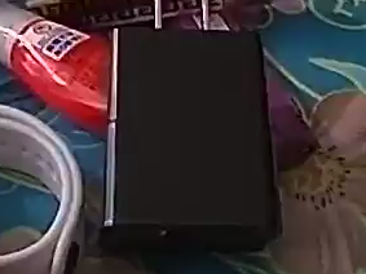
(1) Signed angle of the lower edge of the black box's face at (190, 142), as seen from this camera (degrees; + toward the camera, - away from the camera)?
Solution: 20
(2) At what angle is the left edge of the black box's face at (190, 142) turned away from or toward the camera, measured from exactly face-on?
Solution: 5 deg toward
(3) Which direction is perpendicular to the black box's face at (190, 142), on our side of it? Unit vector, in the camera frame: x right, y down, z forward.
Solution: [0.08, -0.34, -0.94]
